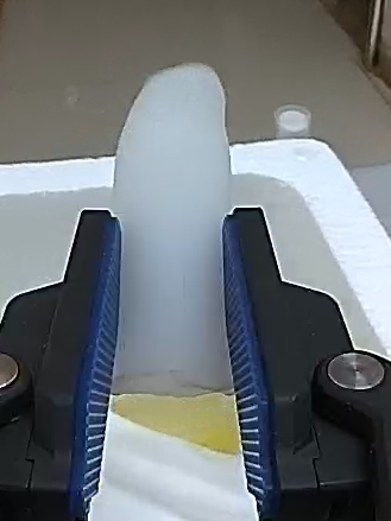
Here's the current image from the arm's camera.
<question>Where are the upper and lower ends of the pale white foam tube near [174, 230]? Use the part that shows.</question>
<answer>[181, 65] and [167, 394]</answer>
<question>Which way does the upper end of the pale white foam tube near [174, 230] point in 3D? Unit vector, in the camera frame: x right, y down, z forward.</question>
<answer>(0.03, -0.93, 0.36)</answer>
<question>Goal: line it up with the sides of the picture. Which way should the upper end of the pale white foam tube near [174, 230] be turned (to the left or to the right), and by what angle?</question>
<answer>turn it left by 3 degrees</answer>
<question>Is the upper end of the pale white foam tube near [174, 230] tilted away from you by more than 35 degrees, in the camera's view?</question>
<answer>no</answer>
